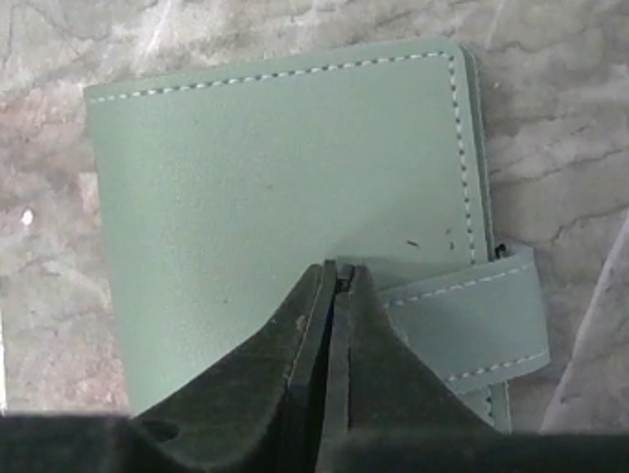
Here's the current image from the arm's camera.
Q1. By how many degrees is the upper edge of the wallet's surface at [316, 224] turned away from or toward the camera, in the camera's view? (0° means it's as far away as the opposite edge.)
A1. 8° toward

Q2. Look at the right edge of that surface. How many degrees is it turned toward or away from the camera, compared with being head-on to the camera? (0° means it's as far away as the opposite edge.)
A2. 6° toward

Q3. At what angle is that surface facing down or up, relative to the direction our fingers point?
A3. 45° up

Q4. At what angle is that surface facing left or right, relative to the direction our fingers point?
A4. 3° left

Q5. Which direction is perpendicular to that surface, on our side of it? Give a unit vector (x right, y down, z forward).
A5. x=-0.10, y=0.15, z=-0.98

